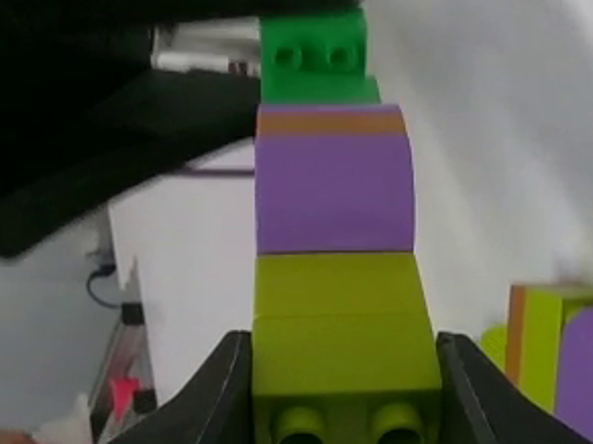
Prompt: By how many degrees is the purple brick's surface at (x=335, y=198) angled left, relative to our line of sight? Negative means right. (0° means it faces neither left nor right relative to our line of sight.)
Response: -4

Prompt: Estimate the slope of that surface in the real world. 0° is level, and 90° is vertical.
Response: 68 deg

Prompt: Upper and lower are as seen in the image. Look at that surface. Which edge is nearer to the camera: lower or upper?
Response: the lower edge

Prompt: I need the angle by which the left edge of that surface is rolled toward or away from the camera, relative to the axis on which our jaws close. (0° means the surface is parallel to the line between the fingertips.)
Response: 5 deg toward the camera

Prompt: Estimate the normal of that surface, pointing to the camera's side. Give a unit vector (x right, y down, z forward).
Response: [0.02, -0.25, -0.97]

